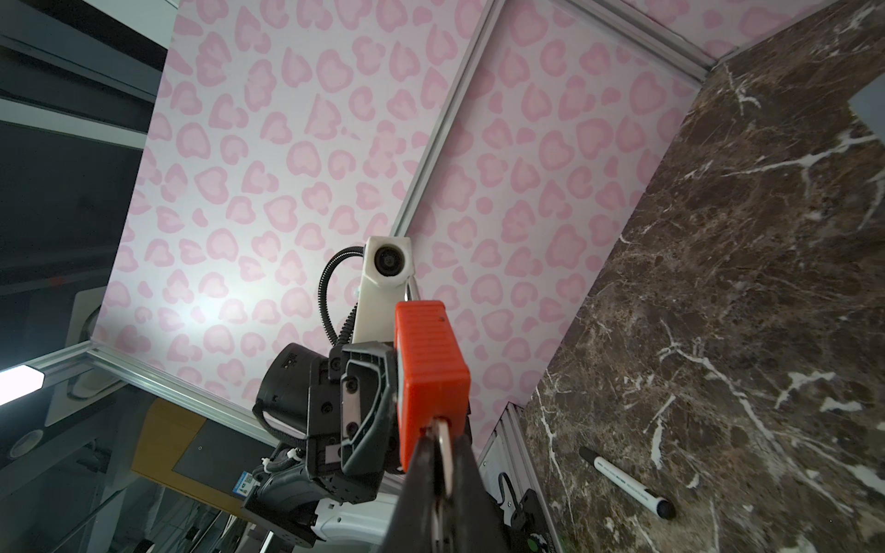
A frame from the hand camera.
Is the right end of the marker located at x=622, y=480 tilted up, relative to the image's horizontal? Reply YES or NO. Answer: NO
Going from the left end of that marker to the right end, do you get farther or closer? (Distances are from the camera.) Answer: closer
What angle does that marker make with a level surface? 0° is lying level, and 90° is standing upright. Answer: 2°
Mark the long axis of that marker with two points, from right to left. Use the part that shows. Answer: x=674, y=517 and x=579, y=448
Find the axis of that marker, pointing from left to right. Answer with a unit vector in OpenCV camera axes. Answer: x=0.12, y=-0.14, z=-0.98
